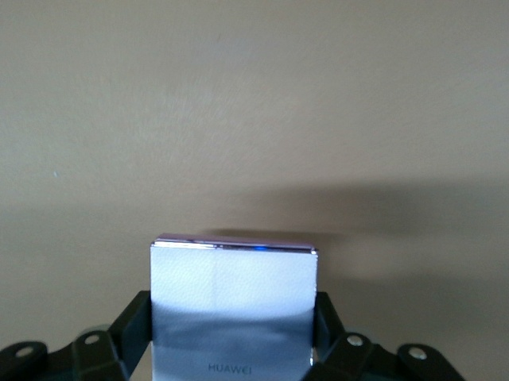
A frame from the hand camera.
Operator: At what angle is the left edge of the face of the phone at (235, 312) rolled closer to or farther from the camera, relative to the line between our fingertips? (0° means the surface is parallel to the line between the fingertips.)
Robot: farther by 4 degrees
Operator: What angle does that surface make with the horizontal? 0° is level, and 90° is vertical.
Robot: 3 degrees
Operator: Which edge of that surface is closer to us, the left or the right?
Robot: right
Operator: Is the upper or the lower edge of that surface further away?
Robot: lower
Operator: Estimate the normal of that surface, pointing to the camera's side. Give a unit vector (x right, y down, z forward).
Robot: x=-0.07, y=0.08, z=-0.99
